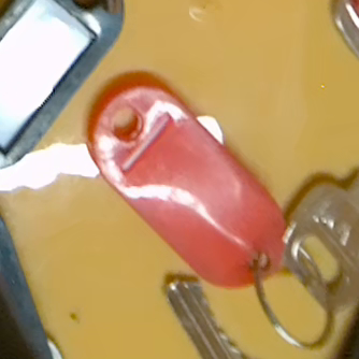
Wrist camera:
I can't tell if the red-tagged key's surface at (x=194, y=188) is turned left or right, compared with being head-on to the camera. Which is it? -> right
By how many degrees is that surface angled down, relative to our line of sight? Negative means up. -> 30
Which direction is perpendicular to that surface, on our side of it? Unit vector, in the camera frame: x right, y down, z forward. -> (0.44, 0.44, -0.79)
